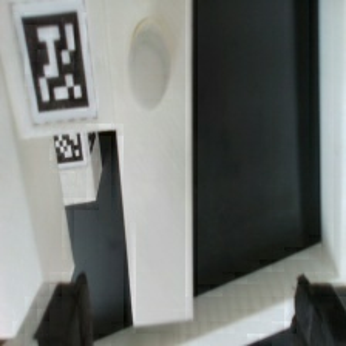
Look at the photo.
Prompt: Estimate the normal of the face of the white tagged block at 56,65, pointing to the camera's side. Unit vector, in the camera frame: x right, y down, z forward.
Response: x=0.00, y=0.46, z=-0.89

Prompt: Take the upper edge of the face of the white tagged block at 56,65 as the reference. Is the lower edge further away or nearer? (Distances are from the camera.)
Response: Further away

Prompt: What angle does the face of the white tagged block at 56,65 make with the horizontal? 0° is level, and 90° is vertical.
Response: 1 deg

